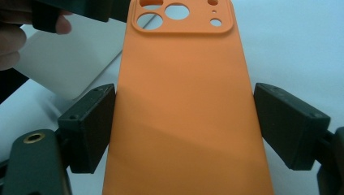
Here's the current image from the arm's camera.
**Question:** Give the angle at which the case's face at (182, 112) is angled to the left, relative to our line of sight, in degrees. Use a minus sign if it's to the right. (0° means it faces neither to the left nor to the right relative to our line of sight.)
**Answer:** -3

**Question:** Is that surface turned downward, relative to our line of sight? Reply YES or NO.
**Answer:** NO

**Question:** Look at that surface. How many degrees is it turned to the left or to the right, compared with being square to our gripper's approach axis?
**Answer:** 1 degree left

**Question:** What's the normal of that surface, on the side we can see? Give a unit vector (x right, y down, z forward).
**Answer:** x=-0.01, y=-0.35, z=-0.93

